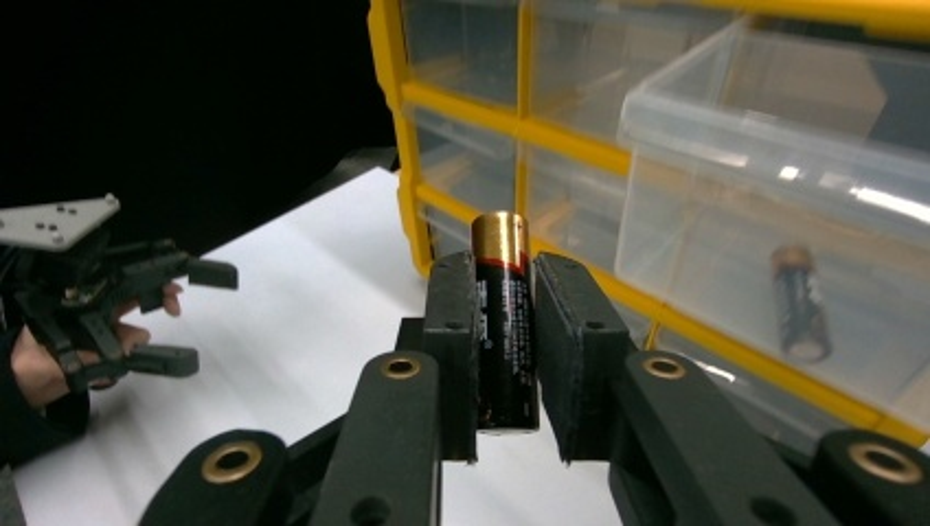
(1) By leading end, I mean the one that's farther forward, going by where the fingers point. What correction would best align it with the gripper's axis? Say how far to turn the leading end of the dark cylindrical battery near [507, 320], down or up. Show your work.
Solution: Ends: upper [502, 212]; lower [511, 432]
Axis, lower to upper (right, down, forward): (-0.02, -0.96, 0.27)
Fingers: (-0.01, -0.31, 0.95)
Result: Turn it 56 degrees down
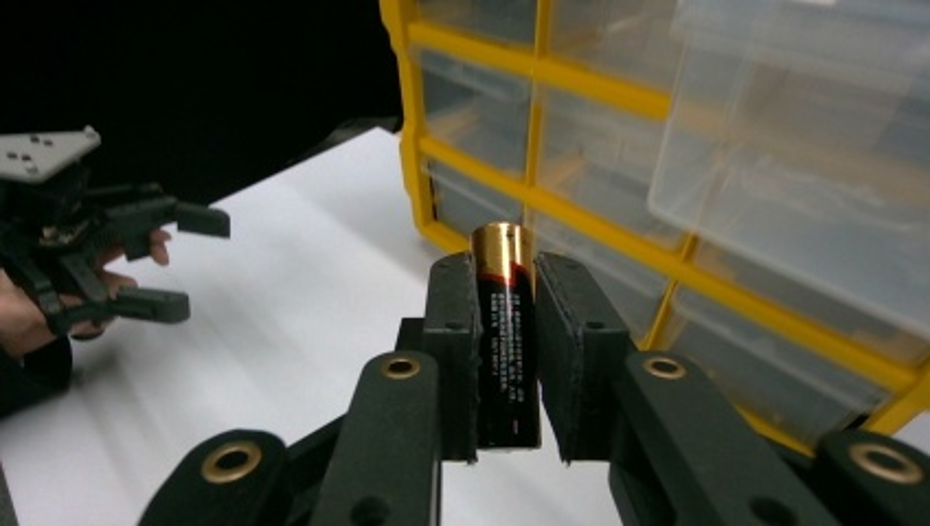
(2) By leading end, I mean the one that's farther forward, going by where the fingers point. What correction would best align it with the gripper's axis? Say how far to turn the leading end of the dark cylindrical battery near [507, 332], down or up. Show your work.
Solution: Ends: upper [503, 223]; lower [512, 448]
Axis, lower to upper (right, down, forward): (0.00, -0.89, 0.45)
Fingers: (-0.01, -0.31, 0.95)
Result: Turn it 45 degrees down
